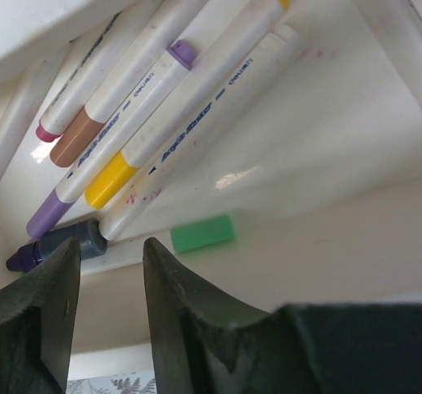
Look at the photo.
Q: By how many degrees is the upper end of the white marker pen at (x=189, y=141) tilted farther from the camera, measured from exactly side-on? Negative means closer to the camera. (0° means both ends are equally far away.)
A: -9
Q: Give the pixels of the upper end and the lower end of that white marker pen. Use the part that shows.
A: (x=295, y=31) and (x=100, y=233)
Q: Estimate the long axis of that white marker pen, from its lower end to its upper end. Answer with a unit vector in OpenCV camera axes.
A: (0.71, -0.67, -0.20)
